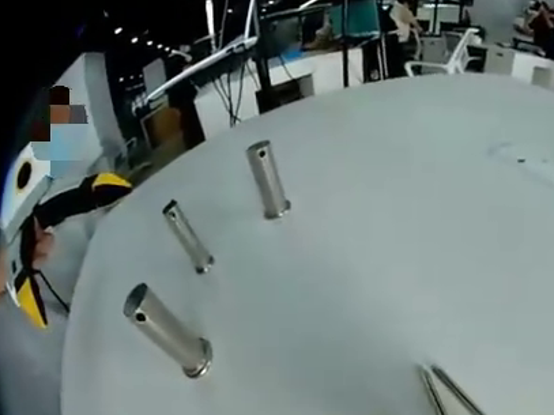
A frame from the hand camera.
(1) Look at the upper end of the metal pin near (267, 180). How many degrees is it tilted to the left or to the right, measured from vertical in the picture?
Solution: 18° left
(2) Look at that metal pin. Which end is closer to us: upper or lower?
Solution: upper
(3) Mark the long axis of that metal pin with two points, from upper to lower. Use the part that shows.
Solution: (256, 143) and (280, 216)
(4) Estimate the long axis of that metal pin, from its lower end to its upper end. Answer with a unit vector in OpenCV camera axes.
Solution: (-0.32, -0.81, -0.49)
